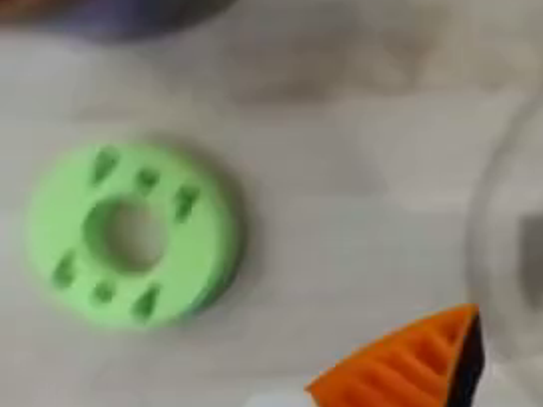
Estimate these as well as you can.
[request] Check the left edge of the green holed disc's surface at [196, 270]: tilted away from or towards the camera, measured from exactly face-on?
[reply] Away from the camera.
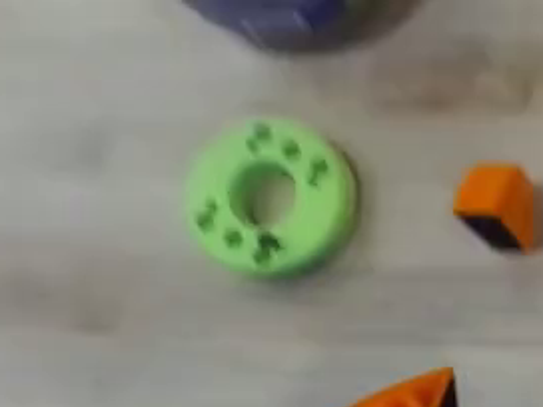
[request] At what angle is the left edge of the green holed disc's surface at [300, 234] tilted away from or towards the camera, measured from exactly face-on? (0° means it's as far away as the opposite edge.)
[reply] Away from the camera by 27 degrees.
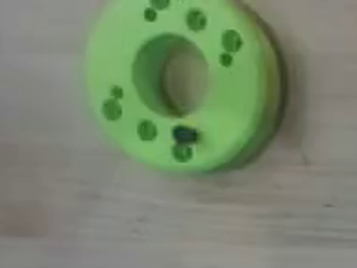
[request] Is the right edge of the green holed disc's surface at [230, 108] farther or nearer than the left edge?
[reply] Nearer.
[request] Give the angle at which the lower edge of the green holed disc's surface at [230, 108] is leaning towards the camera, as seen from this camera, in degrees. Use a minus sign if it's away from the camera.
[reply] 7
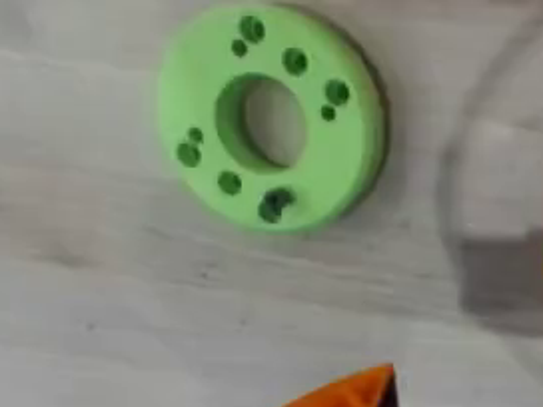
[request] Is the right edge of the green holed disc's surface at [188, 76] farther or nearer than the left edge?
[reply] Nearer.
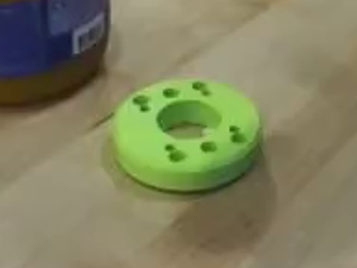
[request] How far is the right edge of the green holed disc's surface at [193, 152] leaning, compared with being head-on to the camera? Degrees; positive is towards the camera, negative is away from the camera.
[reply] 1
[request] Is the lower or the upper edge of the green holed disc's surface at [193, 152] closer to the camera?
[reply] The lower edge.
